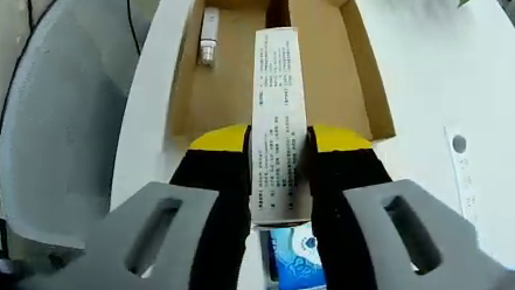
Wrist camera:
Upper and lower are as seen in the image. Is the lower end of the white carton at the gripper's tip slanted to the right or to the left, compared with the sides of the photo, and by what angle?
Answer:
0°.
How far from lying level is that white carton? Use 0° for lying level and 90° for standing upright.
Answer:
4°.
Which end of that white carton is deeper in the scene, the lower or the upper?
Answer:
Upper.
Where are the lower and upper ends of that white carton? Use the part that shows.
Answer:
279,227 and 278,27
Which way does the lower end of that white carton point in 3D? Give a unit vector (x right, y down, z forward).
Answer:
[-0.04, 0.95, -0.30]
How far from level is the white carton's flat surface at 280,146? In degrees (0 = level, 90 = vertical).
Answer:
9°.
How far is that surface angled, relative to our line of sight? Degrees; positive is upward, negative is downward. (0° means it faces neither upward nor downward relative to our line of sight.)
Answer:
17
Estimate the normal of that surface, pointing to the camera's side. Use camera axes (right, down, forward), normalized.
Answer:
[-0.08, -0.30, -0.95]
